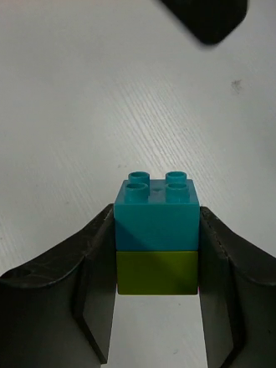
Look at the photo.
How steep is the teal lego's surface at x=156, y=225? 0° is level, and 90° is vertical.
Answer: 30°.
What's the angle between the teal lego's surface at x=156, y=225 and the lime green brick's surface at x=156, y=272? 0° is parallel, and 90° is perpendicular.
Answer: 6°.
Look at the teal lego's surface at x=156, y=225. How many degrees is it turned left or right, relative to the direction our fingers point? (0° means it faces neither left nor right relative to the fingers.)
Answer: Left by 1°.
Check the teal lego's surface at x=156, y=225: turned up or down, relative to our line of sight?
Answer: Down.
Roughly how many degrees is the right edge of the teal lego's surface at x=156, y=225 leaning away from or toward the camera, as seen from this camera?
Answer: Toward the camera by 2°.
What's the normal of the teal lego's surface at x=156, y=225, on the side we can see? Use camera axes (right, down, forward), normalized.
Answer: (-0.09, 0.23, -0.97)
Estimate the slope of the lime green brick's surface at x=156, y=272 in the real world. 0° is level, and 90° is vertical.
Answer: 36°.
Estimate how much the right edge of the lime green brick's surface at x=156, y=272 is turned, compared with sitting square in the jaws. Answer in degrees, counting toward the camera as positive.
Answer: 0
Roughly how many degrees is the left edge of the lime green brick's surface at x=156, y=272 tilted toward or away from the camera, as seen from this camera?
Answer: Away from the camera by 1°.
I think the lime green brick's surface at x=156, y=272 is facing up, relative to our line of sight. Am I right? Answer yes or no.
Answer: No.
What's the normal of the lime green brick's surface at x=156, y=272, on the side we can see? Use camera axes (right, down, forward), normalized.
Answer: (-0.07, 0.34, -0.94)
